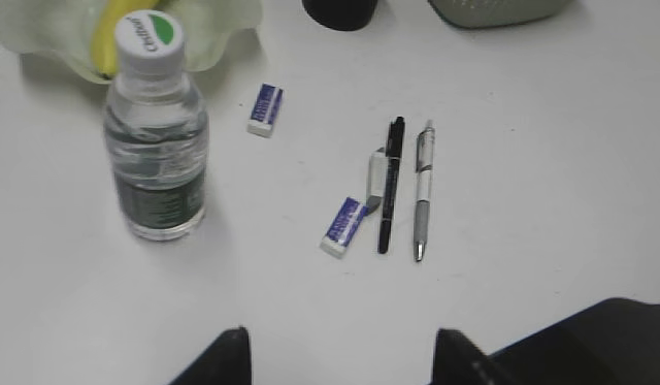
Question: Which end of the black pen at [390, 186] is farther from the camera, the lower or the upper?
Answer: upper

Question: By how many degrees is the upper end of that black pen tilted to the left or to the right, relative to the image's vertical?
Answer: right by 6°

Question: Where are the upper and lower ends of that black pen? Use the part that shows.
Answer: [398, 116] and [383, 253]

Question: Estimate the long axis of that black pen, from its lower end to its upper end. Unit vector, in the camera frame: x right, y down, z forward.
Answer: [0.15, -0.84, 0.52]

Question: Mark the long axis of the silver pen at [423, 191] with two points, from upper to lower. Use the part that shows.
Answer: [427, 120] and [419, 261]

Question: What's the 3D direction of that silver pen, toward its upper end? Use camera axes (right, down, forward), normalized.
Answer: [0.13, -0.84, 0.53]

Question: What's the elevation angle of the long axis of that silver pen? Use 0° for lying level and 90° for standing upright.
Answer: 1°

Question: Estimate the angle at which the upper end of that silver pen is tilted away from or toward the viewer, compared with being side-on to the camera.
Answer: away by 34°

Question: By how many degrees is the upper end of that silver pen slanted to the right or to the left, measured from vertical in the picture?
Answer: right by 3°

